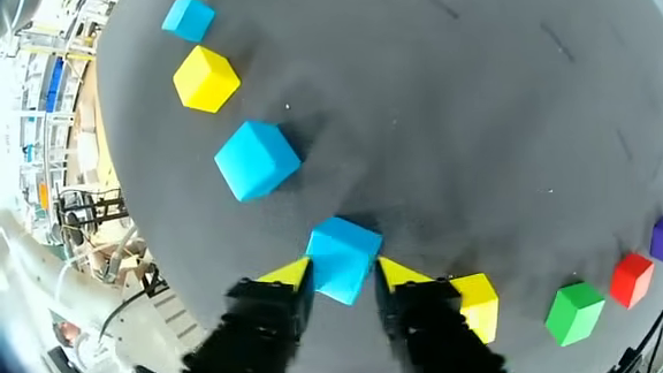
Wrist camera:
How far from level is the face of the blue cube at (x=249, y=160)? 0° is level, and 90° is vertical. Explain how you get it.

Normal (right, down, forward): (-0.29, 0.13, -0.95)
Up: (-0.30, 0.12, -0.95)
Result: 1°

